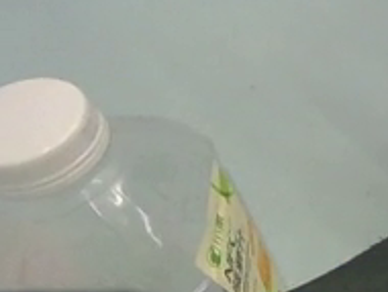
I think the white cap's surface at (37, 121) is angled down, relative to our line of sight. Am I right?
nope
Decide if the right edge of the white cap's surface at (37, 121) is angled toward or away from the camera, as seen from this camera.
toward
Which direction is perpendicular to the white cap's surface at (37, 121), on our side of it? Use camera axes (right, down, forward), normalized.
x=-0.22, y=-0.60, z=-0.77
